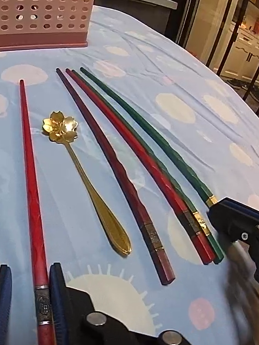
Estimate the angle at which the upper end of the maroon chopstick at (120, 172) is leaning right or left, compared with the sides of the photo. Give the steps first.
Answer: Ends: upper (56, 68); lower (169, 283)
Result: left by 28°
